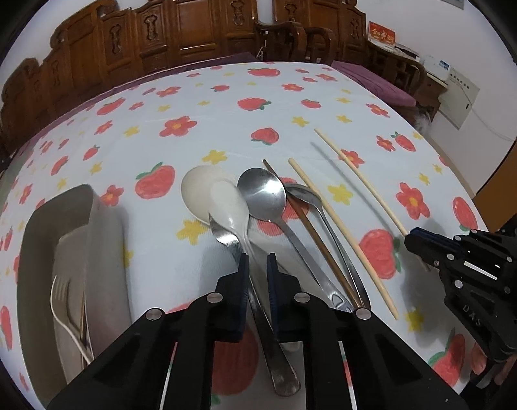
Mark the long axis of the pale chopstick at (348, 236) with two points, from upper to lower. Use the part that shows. (289, 158) and (398, 319)
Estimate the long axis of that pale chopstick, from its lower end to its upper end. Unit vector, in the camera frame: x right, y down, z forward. [-0.43, -0.75, 0.51]
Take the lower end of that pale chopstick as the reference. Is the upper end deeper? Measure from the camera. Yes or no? Yes.
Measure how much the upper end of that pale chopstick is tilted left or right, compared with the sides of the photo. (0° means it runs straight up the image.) Left by 34°.
